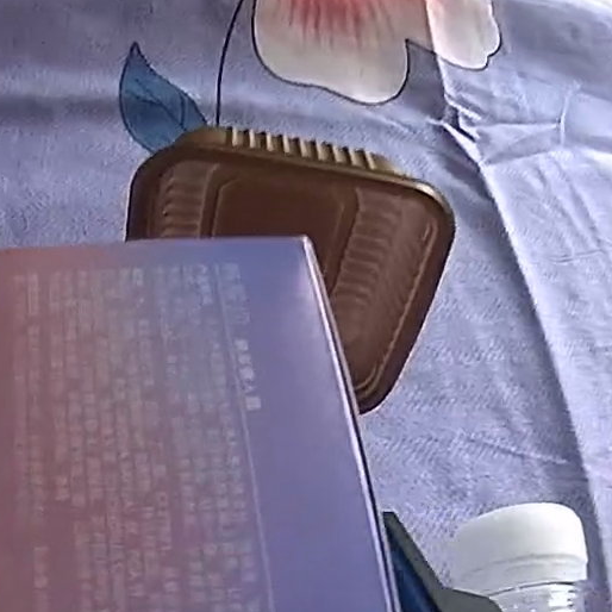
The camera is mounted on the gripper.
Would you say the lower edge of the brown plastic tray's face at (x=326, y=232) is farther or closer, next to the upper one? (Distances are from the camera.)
Farther.
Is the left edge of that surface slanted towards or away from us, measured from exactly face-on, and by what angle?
6° towards.
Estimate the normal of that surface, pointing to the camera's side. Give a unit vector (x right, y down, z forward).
[0.05, 0.62, -0.78]
